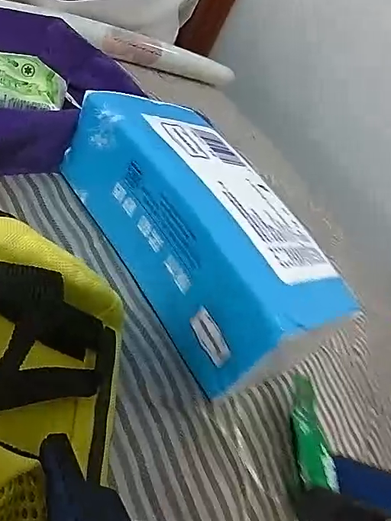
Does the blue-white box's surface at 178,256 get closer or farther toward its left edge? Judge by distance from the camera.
farther
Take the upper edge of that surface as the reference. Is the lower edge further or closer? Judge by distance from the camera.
further
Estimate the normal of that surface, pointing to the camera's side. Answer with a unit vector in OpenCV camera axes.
[-0.68, 0.13, -0.72]
